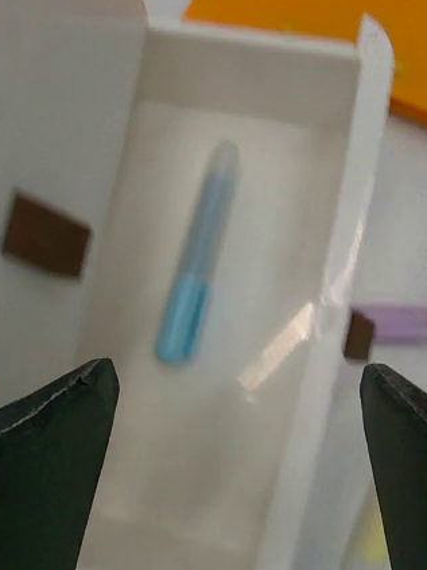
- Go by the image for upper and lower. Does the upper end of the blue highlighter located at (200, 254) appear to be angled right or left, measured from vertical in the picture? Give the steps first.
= Ends: upper (229, 141); lower (172, 364)
Result: right
